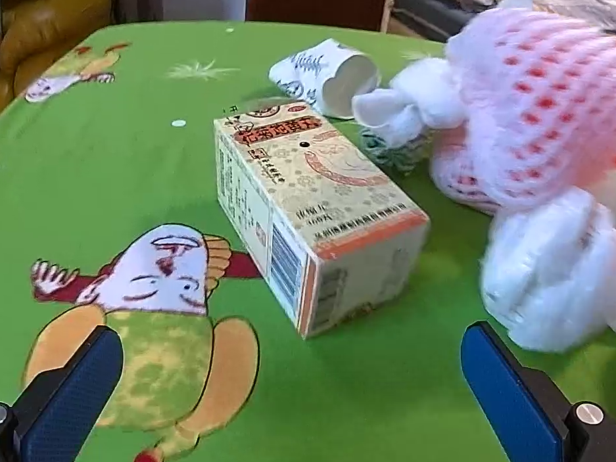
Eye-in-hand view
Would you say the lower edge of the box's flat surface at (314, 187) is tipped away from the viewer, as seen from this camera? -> no
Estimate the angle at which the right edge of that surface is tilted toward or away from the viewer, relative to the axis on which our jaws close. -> away by 2 deg
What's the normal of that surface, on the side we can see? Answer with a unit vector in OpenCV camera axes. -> [0.08, -0.70, -0.71]
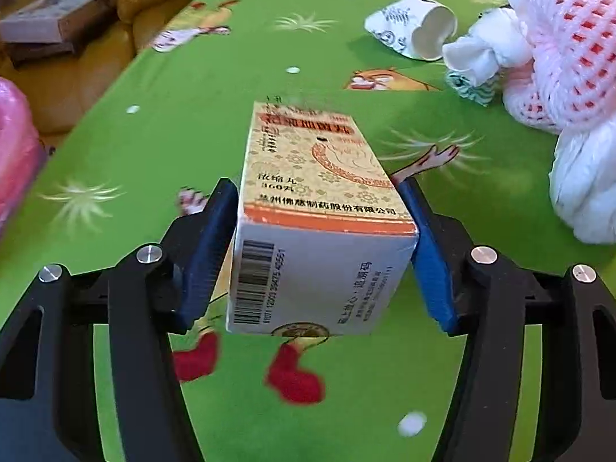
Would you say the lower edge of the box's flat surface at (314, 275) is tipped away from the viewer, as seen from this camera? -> yes
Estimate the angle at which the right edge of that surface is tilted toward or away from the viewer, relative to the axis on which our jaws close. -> away by 7 deg
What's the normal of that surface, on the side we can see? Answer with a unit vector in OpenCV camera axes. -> [0.10, 0.64, -0.77]
